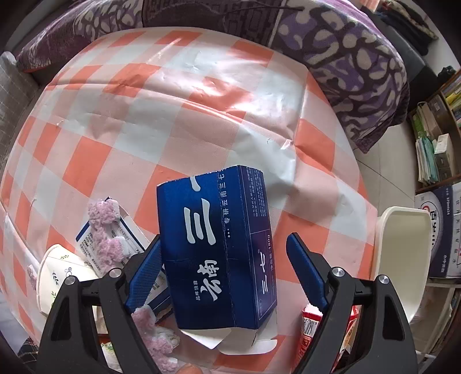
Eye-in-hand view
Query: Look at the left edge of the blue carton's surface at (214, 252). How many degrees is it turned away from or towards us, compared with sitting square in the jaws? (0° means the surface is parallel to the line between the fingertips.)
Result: 13 degrees away
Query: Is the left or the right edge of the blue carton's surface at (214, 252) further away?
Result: left
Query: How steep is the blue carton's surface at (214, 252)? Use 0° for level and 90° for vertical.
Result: 21 degrees
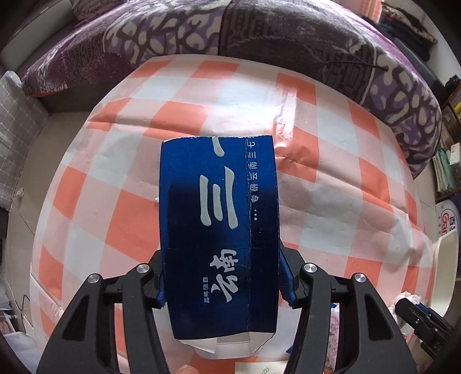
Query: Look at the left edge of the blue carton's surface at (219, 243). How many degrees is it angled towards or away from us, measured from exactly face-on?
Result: 6 degrees towards
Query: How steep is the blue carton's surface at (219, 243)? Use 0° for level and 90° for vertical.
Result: 11 degrees
